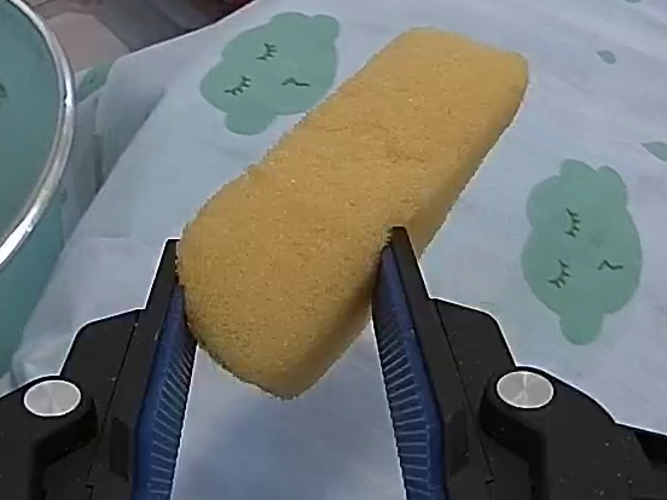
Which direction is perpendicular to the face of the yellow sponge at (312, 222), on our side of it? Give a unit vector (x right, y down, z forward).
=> [0.04, -0.59, -0.80]
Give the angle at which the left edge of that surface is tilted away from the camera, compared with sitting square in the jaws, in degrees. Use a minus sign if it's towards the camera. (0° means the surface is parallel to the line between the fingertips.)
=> 1
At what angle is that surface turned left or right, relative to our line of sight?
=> 2° right
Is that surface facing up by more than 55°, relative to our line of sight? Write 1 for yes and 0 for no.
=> 0
